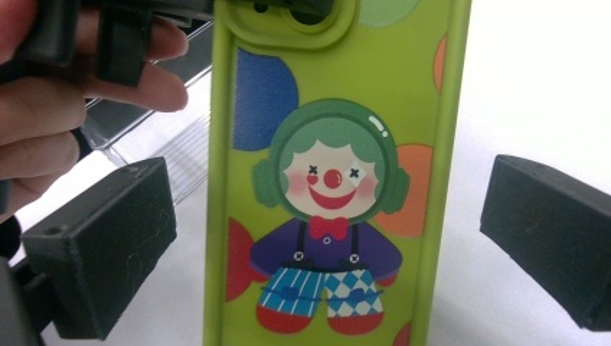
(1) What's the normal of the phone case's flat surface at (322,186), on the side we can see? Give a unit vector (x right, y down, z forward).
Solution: (0.03, 0.10, -0.99)
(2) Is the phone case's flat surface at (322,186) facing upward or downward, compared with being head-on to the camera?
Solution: down
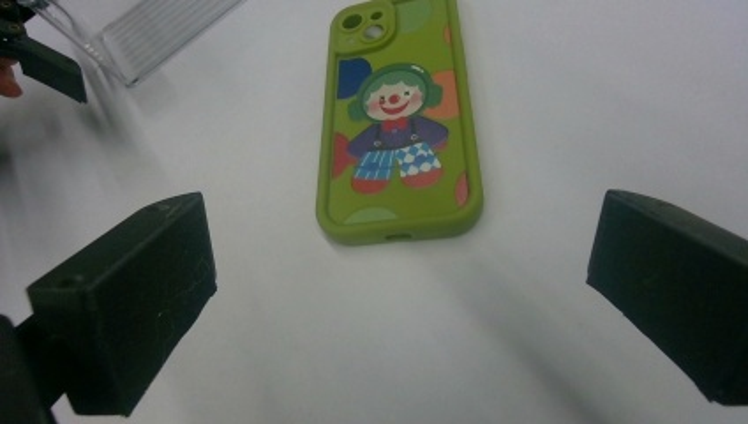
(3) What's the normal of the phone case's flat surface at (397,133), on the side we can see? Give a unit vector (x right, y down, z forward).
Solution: (-0.26, -0.42, -0.87)
